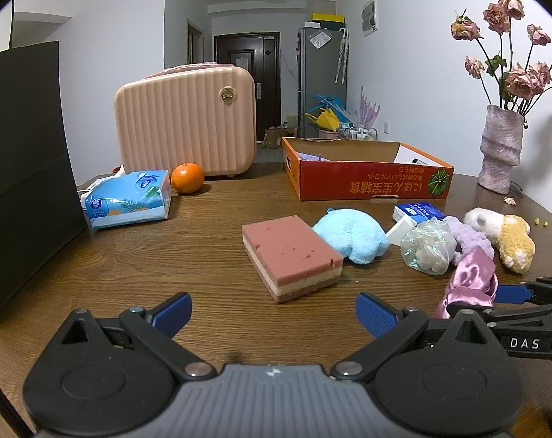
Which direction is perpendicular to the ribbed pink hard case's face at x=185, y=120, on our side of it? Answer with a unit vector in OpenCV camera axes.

x=0.05, y=0.46, z=-0.89

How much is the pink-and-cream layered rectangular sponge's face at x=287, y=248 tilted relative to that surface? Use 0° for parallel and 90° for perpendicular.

89°

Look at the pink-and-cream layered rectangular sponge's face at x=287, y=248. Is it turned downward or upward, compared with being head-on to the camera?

Upward

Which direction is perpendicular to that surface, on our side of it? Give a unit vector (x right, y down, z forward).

x=-0.01, y=-0.88, z=-0.47

